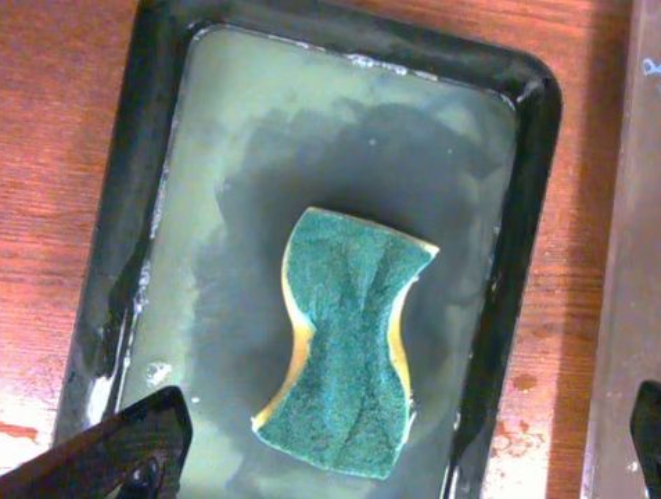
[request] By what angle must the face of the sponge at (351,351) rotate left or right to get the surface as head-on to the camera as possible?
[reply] turn it 4 degrees right
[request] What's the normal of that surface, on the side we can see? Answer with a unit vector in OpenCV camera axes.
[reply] [-0.12, 0.00, -0.99]
